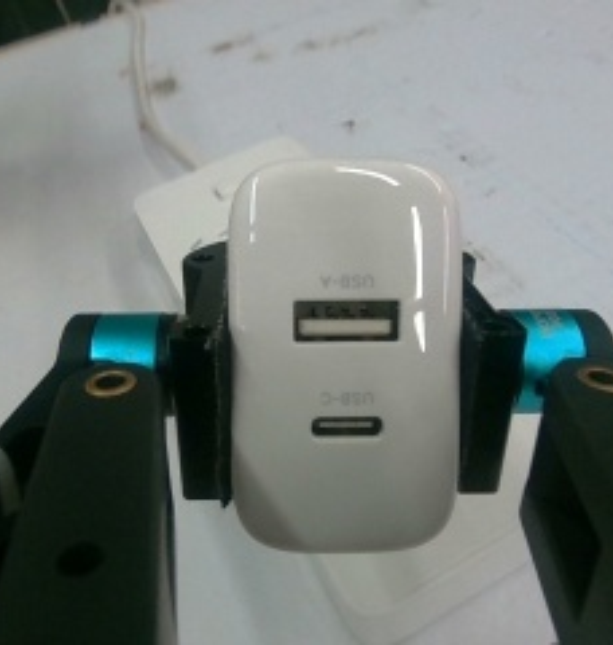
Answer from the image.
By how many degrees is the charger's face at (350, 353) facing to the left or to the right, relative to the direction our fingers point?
2 degrees to the left

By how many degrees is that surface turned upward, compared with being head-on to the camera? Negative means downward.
-6

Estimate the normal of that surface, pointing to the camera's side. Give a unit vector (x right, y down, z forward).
(0.03, 0.06, -1.00)

